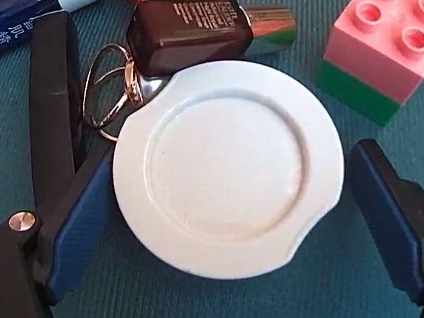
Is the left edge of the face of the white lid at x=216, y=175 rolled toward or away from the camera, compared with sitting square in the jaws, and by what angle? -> 1° toward the camera.
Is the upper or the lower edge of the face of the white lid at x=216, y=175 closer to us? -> The lower edge.
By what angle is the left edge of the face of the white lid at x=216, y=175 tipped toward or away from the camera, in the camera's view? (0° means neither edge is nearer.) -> 2° away from the camera.
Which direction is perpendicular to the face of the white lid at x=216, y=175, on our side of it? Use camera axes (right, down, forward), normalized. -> (-0.04, -0.27, -0.96)
